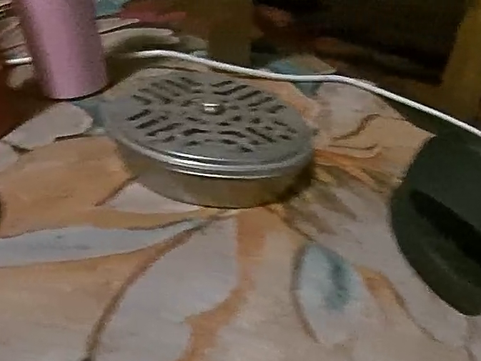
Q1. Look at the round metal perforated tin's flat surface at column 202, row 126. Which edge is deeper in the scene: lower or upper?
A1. the upper edge

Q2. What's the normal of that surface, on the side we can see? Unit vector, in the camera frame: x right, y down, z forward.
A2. [0.13, -0.77, -0.63]

